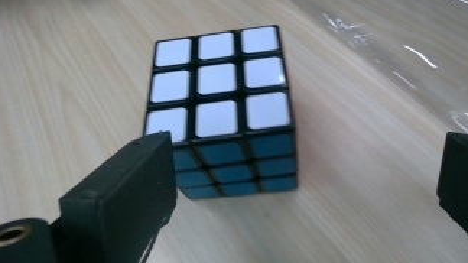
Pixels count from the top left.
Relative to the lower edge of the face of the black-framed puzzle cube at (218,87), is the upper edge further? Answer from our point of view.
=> yes
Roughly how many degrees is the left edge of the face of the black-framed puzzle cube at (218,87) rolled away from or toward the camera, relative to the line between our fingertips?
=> 5 deg away
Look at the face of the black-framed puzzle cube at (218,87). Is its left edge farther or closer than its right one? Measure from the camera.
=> farther
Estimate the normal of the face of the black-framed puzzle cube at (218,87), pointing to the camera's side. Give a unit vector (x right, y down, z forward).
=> x=-0.20, y=-0.51, z=-0.84
